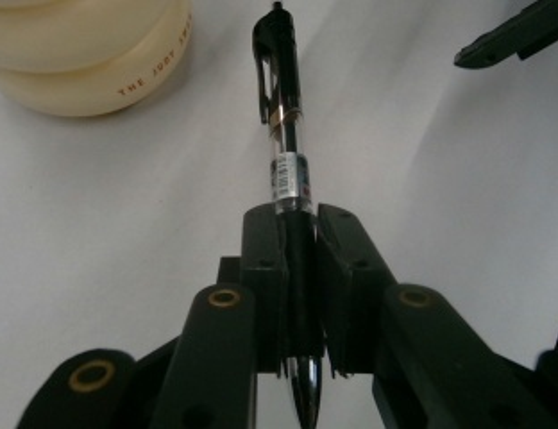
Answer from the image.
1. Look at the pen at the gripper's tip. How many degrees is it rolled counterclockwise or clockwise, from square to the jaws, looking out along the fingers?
4° CCW.
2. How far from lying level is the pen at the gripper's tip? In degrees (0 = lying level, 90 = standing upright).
5°.
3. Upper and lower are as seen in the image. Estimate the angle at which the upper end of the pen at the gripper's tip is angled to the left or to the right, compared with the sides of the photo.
5° left.
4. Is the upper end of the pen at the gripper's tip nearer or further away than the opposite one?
Further away.
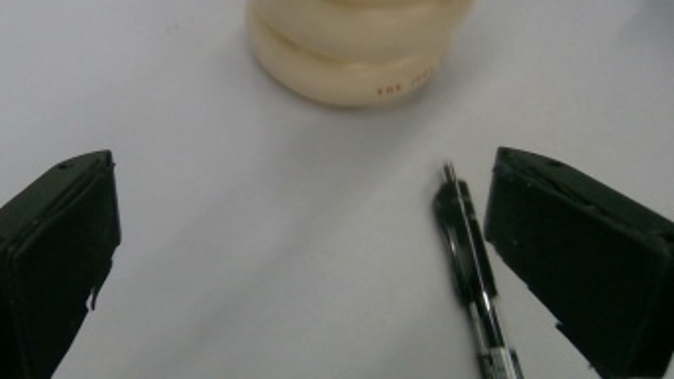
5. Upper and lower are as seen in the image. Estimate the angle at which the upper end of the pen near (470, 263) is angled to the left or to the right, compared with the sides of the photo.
15° left.
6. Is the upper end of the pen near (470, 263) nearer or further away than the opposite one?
Further away.
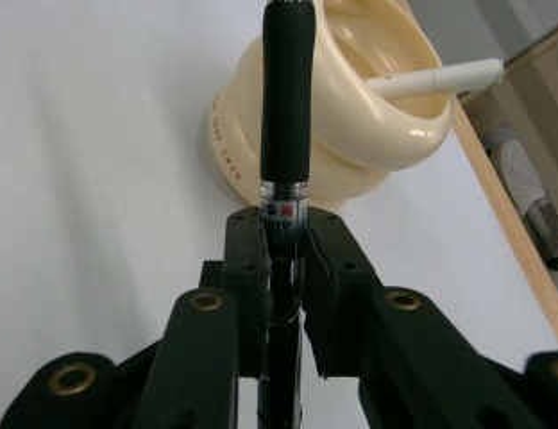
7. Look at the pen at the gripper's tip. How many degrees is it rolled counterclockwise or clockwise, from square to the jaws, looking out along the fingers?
0°.
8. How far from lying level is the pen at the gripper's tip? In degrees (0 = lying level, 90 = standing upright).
30°.
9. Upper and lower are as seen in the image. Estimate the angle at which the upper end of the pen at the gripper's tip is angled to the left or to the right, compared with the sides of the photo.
1° right.
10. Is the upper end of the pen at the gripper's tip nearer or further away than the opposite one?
Nearer.
